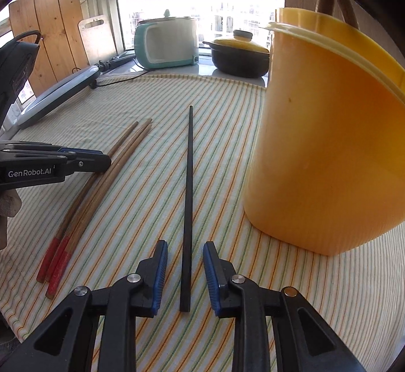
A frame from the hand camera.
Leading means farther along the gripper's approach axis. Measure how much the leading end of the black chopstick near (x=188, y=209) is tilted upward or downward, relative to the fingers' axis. Up by 43°
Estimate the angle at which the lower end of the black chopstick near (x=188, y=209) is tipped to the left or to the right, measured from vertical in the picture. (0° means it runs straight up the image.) Left by 2°
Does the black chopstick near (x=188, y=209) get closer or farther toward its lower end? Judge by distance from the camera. Closer
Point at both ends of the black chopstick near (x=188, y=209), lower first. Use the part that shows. (x=184, y=312) and (x=191, y=105)
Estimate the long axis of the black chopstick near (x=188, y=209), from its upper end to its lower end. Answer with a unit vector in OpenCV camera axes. [0.02, 0.81, -0.59]
